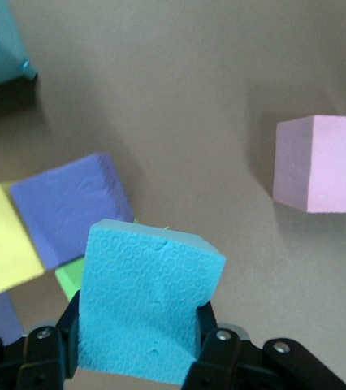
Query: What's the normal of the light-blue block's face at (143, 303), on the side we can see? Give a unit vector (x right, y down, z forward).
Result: x=0.12, y=0.04, z=-0.99
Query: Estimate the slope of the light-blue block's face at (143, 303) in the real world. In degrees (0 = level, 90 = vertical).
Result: 5 deg
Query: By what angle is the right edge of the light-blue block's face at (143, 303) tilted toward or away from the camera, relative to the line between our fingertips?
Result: 5 deg away from the camera
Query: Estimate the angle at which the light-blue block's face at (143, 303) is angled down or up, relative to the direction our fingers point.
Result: 2 deg up
